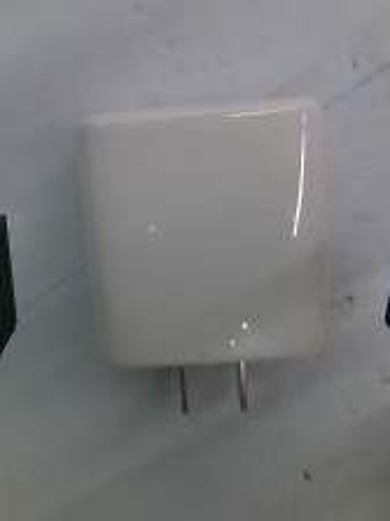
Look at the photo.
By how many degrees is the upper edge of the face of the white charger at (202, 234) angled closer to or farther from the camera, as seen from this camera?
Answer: 8° closer to the camera.
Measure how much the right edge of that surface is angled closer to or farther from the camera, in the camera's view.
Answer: 3° farther from the camera.
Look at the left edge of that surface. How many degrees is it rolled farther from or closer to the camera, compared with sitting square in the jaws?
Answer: 2° farther from the camera.
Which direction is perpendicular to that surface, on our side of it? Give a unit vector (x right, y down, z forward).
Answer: (0.03, 0.19, -0.98)
